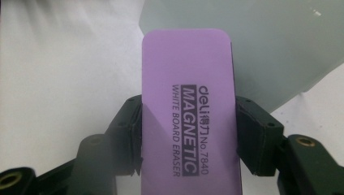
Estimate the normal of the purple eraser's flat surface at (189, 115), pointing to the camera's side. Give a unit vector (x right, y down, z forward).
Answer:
[-0.06, -0.10, -0.99]
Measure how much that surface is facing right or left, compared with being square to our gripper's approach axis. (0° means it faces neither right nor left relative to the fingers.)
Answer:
5 degrees left
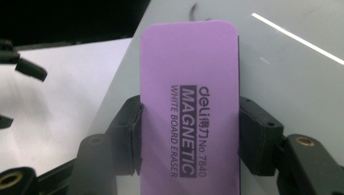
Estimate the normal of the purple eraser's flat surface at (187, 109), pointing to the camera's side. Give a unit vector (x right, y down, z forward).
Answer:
[-0.14, -0.01, -0.99]
